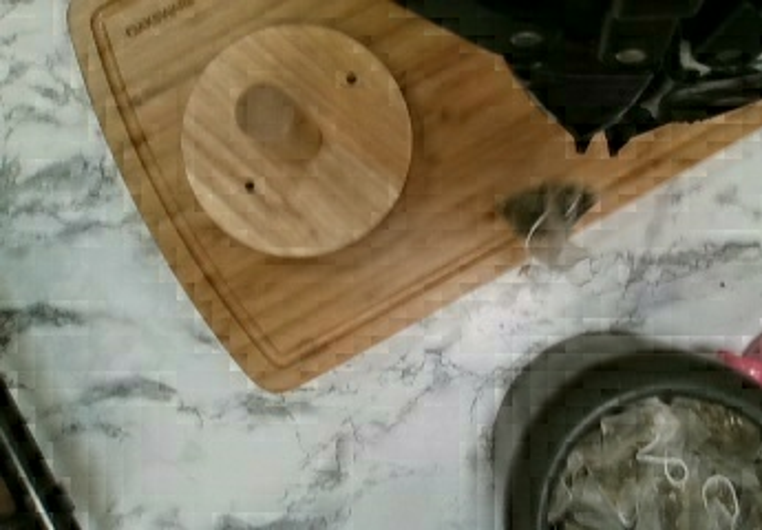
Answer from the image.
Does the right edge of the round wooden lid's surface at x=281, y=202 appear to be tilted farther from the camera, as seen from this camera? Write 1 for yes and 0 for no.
0
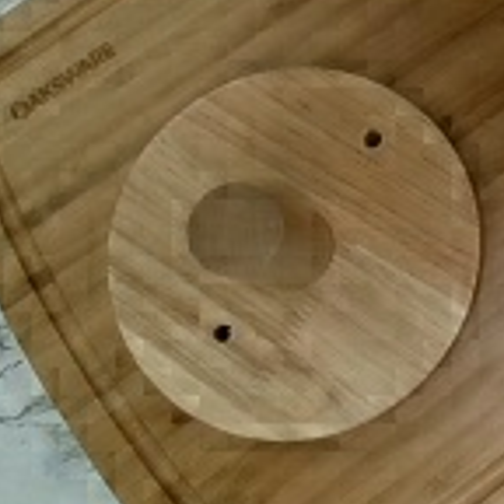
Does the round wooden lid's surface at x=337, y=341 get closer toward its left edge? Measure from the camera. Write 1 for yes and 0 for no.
0
